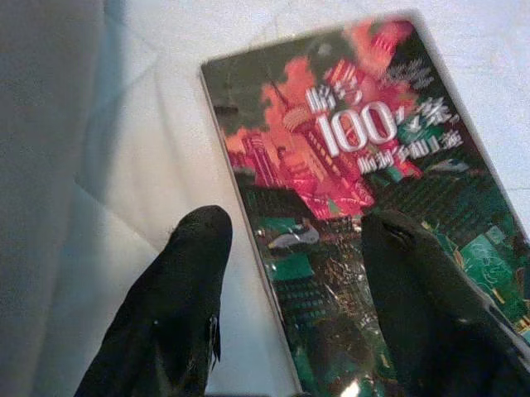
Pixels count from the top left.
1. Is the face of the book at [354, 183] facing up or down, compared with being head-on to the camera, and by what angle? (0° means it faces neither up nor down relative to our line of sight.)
up by 21°
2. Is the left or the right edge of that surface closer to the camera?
left
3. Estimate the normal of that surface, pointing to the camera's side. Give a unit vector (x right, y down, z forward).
[0.11, -0.29, -0.95]
